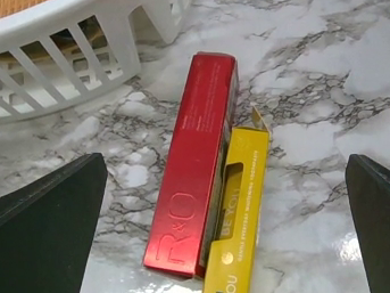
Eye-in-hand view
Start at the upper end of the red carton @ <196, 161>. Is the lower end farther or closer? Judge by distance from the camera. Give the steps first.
Ends: lower <175, 275>; upper <217, 53>
Axis, upper to lower (right, down, forward): [-0.18, 0.93, -0.32]
Result: Closer.
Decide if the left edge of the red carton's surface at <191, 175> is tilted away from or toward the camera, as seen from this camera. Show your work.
Normal (right, down, forward): [-0.13, -0.34, -0.93]
Result: Away.
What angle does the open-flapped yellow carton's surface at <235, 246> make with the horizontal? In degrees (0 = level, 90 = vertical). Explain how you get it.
Normal (right, down, forward): [-0.13, -0.35, -0.93]
Up: [-0.13, -0.37, -0.92]
Result: 1°.
